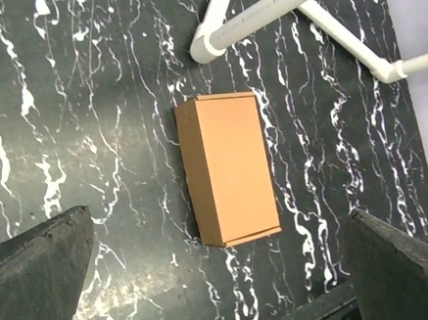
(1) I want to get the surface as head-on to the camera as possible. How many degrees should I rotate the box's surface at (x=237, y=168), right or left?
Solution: Turn it left by 36 deg.
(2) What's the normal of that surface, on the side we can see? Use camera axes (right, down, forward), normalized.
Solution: x=0.54, y=-0.14, z=-0.83
